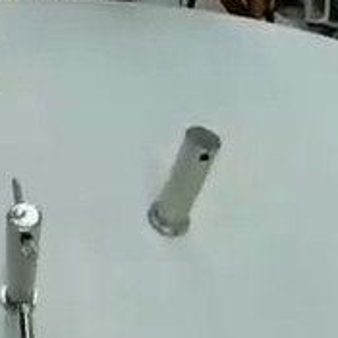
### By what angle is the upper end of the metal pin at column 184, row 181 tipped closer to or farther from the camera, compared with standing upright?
Farther by 1 deg.

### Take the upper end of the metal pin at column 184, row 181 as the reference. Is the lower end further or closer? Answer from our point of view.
Further.

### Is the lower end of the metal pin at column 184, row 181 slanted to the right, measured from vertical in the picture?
No.

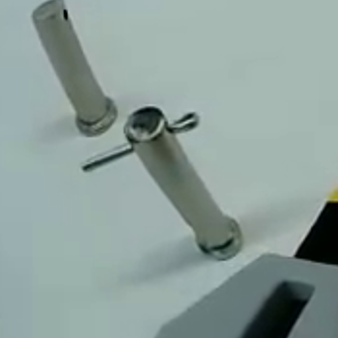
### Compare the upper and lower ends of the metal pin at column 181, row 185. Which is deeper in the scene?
Lower.

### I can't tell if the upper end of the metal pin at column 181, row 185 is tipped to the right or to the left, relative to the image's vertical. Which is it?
Left.

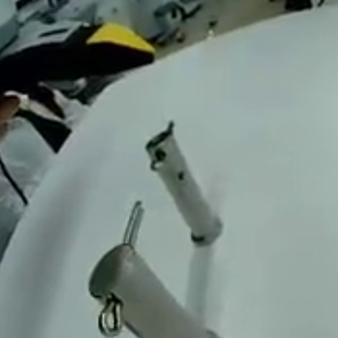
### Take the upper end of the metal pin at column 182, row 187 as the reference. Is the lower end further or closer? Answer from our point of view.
Further.

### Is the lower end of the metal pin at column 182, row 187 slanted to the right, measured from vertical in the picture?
Yes.

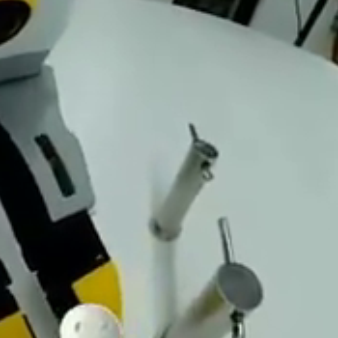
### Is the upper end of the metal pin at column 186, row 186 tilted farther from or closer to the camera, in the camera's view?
Closer.

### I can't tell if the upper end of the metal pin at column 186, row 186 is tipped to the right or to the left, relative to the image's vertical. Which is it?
Right.

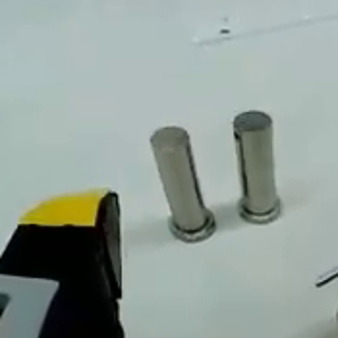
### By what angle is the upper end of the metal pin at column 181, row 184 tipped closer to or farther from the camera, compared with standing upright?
Farther by 2 deg.

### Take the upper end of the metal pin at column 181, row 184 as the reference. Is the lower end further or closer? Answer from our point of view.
Further.

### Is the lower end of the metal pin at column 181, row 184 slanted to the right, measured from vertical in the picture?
Yes.

